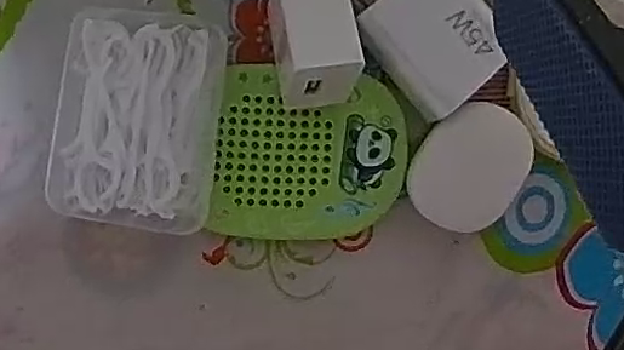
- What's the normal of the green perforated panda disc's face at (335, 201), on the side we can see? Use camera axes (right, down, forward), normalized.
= (0.13, 0.04, -0.99)
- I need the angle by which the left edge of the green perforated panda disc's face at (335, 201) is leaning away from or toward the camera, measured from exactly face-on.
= Toward the camera by 9 degrees
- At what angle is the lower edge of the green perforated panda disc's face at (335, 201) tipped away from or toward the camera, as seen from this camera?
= Away from the camera by 4 degrees
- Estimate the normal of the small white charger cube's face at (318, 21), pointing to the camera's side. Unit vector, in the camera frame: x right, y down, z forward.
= (0.09, -0.28, -0.96)
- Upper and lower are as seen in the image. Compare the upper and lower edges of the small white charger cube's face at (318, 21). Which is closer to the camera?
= The lower edge
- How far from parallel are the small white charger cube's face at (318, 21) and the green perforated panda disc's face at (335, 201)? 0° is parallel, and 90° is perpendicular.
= 18 degrees
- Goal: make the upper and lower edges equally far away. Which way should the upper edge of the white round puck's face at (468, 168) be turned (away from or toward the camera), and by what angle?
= Turn it away from the camera by 2 degrees
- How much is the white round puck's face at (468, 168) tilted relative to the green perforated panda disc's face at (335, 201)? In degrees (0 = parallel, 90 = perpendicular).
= 1 degree
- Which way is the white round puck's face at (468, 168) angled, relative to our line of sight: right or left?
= Right
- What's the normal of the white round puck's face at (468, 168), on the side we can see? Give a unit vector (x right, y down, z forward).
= (0.14, 0.05, -0.99)
